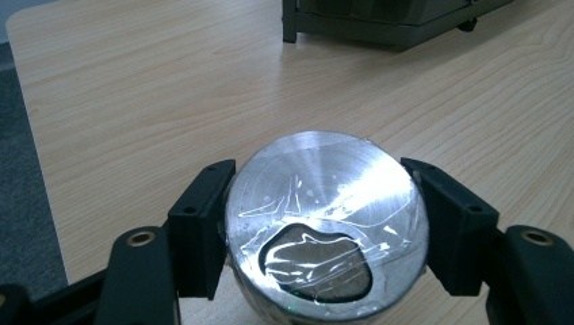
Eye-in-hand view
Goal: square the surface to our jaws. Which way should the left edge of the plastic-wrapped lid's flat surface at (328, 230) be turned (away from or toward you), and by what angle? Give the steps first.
Normal (right, down, forward): (0.01, -0.55, -0.83)
Line between the fingertips: (1.00, 0.00, 0.00)
Result: Turn it away from me by 1 deg
